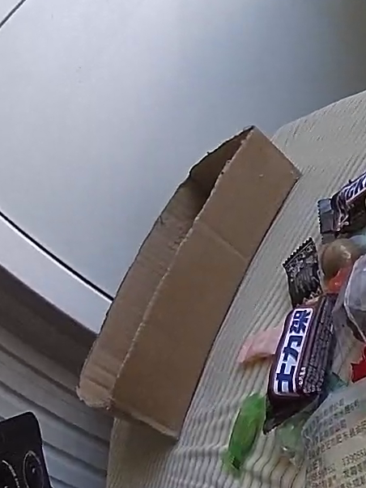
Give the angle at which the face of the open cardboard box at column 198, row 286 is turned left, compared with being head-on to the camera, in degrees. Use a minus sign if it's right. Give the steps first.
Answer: Normal (right, down, forward): x=0.45, y=-0.09, z=-0.89
Result: -29
